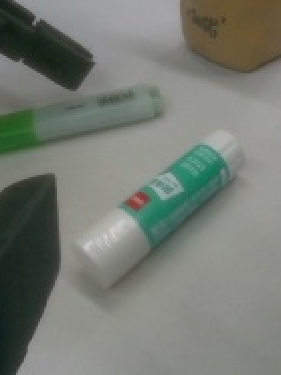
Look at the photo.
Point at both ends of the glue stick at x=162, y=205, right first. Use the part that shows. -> x=238, y=143 and x=86, y=268
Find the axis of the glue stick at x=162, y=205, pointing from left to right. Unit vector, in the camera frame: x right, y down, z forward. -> x=0.73, y=-0.56, z=0.39
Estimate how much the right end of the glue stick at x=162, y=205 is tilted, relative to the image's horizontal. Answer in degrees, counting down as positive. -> -39
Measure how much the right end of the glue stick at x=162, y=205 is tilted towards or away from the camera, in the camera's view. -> 25° away from the camera.
